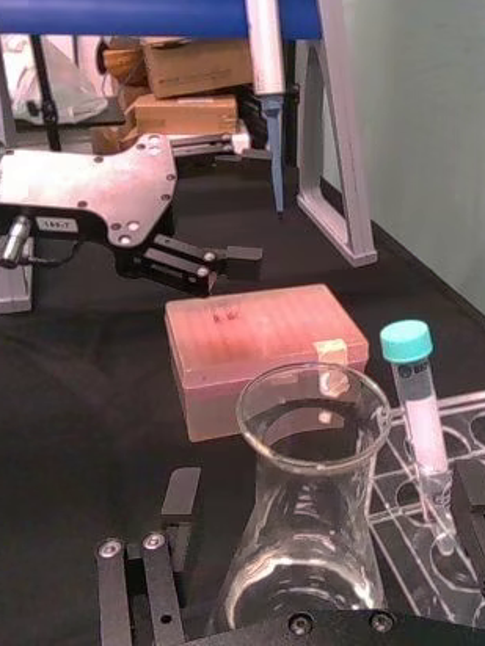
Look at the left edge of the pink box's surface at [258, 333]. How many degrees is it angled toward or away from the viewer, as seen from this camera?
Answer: 2° toward the viewer
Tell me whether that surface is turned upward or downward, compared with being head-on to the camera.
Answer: upward
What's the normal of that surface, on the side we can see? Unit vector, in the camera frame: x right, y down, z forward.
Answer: (0.01, -0.82, -0.58)
